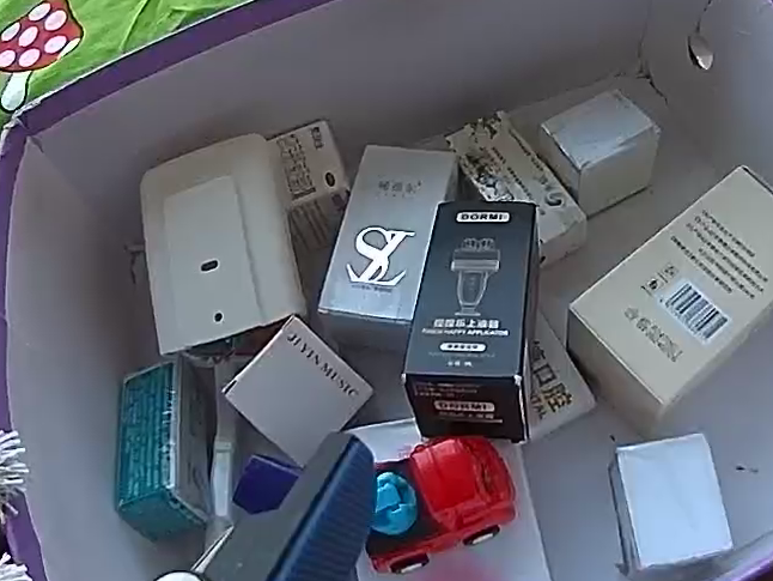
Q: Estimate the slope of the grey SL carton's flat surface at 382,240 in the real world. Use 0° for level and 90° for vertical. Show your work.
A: Normal (right, down, forward): [-0.19, -0.45, -0.87]
Up: [-0.19, -0.45, -0.87]
Result: 0 degrees
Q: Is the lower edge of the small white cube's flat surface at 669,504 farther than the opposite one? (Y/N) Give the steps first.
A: Normal (right, down, forward): [-0.20, -0.43, -0.88]
Result: N
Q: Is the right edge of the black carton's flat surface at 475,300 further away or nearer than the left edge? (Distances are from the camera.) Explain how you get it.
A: Normal (right, down, forward): [-0.22, -0.67, -0.71]
Result: Nearer
